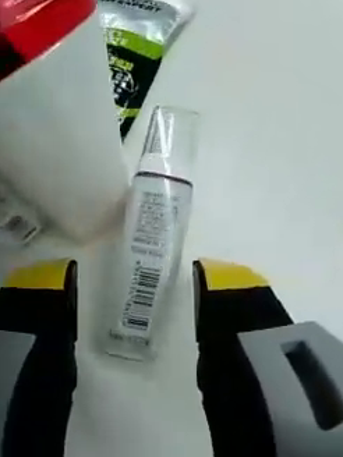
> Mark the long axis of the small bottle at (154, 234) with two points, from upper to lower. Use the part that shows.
(177, 108) and (126, 358)
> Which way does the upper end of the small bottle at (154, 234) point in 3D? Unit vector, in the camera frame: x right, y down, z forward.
x=0.16, y=-0.95, z=0.26
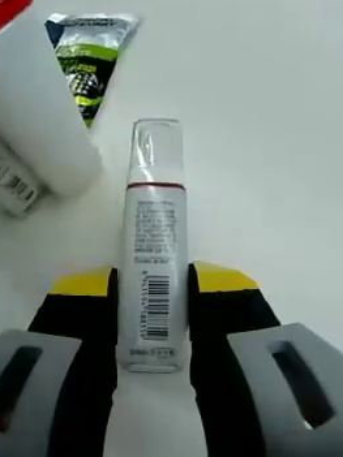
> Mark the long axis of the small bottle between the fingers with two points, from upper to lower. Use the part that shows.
(156, 119) and (150, 371)
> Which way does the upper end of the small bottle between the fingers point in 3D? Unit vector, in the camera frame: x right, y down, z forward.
x=0.00, y=-0.96, z=0.27
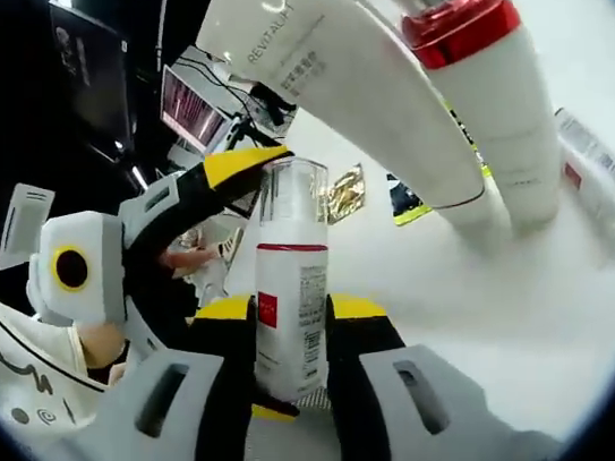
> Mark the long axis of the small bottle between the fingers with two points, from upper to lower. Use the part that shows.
(292, 157) and (288, 401)
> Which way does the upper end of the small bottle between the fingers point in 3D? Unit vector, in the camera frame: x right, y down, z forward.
x=0.00, y=-1.00, z=0.09
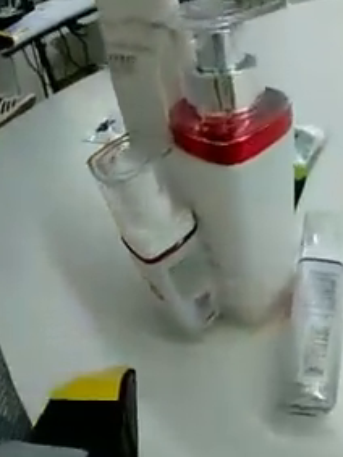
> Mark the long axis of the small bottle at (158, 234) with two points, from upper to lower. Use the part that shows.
(111, 141) and (211, 325)
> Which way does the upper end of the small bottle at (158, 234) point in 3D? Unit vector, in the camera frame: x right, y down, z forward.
x=-0.35, y=-0.68, z=-0.64
